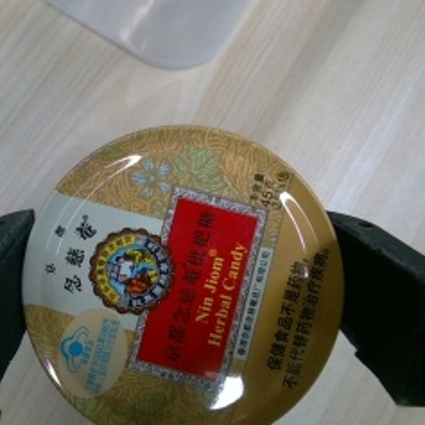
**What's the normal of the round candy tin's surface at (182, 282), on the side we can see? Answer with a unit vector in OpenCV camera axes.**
(0.16, -0.04, -0.99)

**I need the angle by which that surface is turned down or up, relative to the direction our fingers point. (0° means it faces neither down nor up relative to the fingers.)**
up by 20 deg

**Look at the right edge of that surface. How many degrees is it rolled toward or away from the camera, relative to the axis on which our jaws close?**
toward the camera by 1 deg

